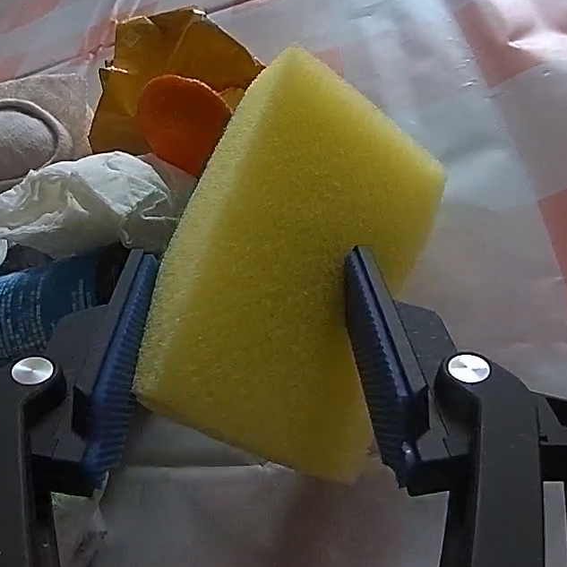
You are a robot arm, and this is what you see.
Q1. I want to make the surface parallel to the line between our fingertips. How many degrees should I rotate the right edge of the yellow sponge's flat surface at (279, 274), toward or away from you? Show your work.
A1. Normal (right, down, forward): [0.44, 0.00, -0.90]
Line between the fingertips: [1.00, -0.01, 0.07]
Result: Turn it 22 degrees toward me

